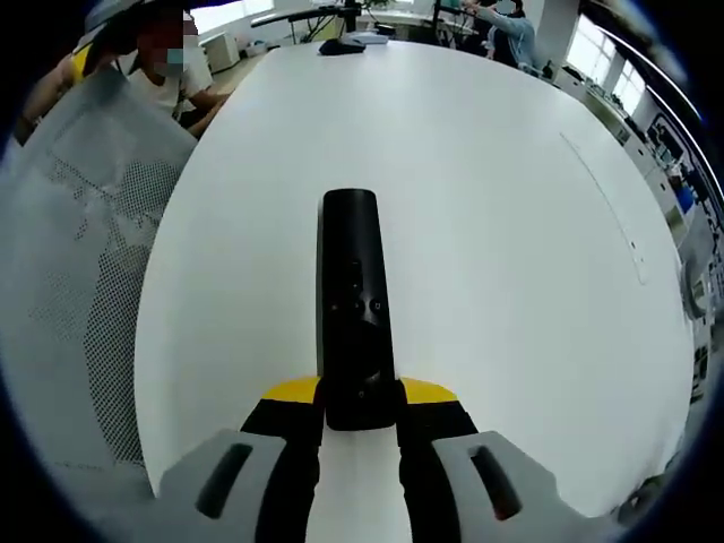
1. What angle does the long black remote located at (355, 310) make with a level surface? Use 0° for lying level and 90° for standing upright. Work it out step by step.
Ends: upper (349, 189); lower (363, 429)
Axis, lower to upper (right, down, forward): x=-0.06, y=-0.93, z=0.37
Up: x=0.00, y=-0.39, z=-0.92
Result: 1 deg
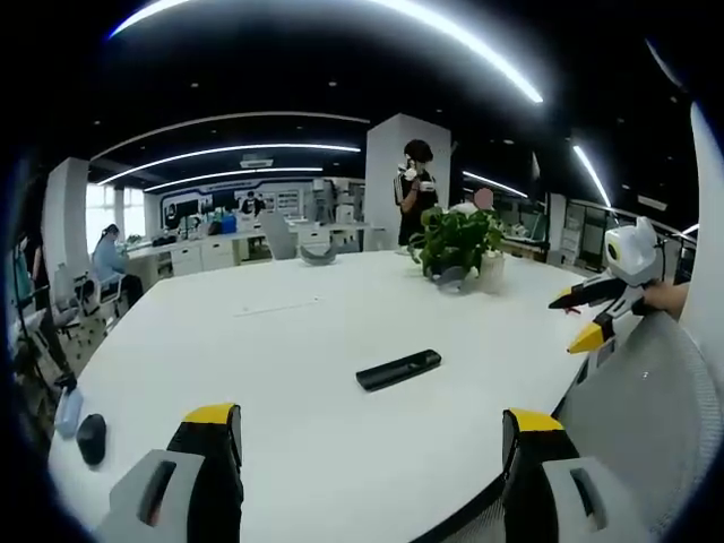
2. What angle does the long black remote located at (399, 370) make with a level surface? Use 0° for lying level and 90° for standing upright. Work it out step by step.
Ends: right (440, 355); left (358, 384)
Axis, left to right (right, down, forward): x=0.91, y=-0.11, z=0.40
Up: x=0.01, y=-0.96, z=-0.27
Result: 0 deg
